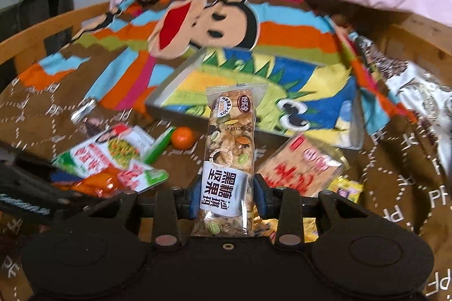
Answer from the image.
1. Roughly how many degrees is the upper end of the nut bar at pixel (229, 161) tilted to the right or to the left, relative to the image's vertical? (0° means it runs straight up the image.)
1 degree right
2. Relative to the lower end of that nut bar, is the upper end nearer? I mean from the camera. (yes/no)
no
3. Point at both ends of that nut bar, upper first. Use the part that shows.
(230, 83) and (227, 238)
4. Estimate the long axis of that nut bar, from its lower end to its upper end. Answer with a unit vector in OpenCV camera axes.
(0.02, -0.88, 0.48)
